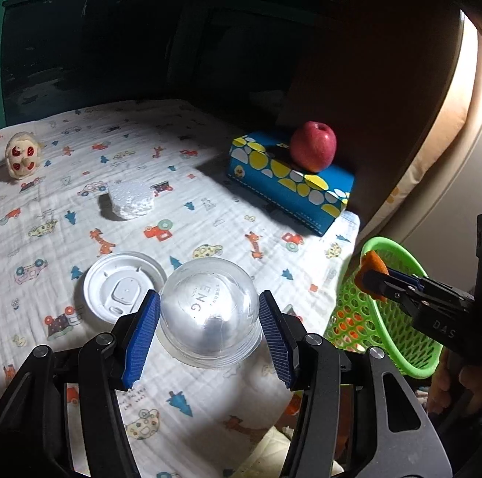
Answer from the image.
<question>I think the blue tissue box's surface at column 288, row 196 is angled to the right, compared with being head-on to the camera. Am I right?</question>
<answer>no</answer>
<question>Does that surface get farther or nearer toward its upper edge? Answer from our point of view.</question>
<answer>nearer</answer>
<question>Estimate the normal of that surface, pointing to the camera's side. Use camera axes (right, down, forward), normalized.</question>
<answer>x=-0.56, y=0.59, z=-0.59</answer>
